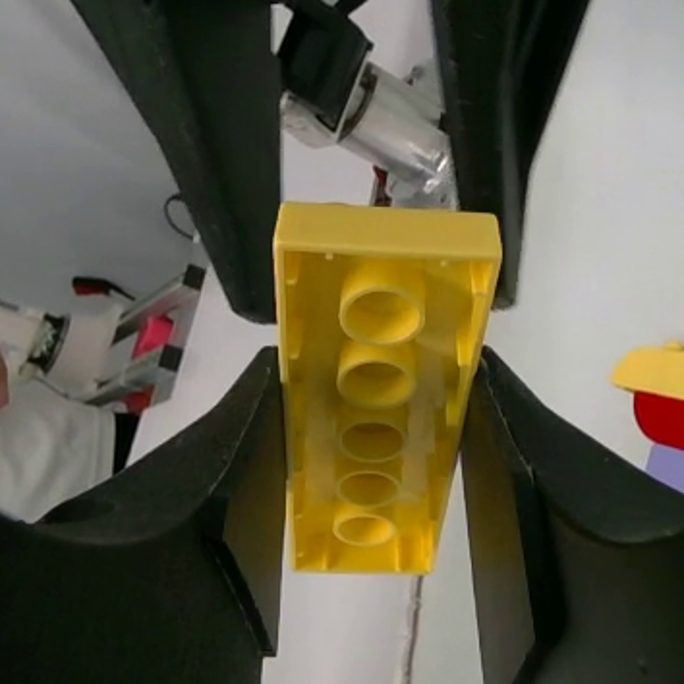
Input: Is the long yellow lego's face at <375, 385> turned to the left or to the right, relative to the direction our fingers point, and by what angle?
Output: To the left by 2 deg
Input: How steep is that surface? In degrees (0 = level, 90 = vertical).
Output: 81 deg
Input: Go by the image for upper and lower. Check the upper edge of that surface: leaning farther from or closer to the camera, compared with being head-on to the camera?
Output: Closer to the camera
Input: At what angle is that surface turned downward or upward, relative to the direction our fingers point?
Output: Upward by 10 deg
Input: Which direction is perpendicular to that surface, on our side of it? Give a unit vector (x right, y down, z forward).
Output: (-0.07, 0.71, -0.70)
